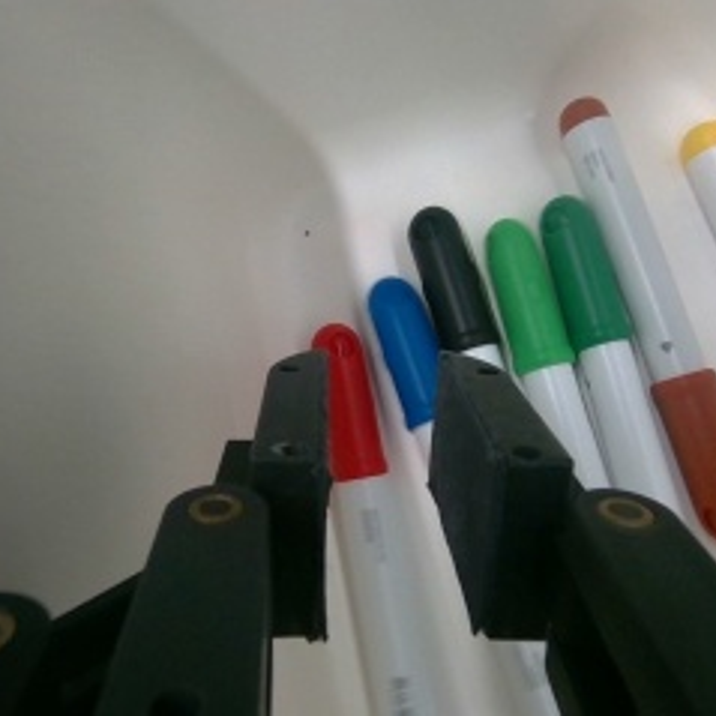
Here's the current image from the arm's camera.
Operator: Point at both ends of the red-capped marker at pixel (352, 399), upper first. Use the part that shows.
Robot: (342, 322) and (361, 477)
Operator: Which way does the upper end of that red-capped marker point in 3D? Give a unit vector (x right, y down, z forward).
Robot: [-0.12, -0.94, 0.31]
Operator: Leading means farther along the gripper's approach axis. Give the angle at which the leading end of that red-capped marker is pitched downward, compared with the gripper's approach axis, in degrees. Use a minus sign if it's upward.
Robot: -54
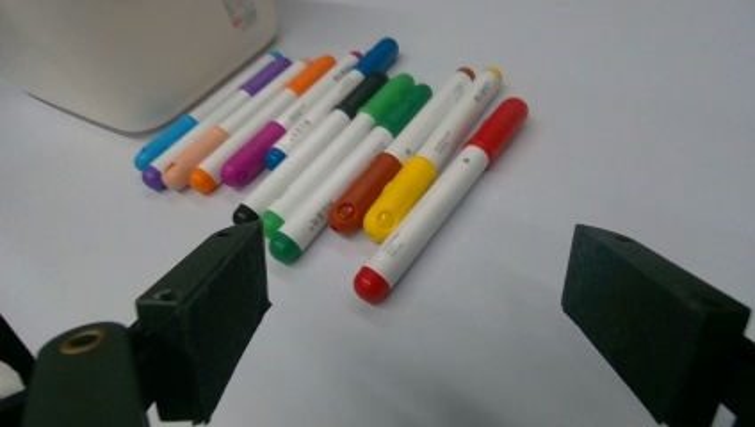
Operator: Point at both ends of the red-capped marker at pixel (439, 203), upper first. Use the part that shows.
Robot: (523, 101) and (361, 297)
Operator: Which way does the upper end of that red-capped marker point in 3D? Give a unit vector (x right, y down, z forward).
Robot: [0.61, -0.67, 0.41]
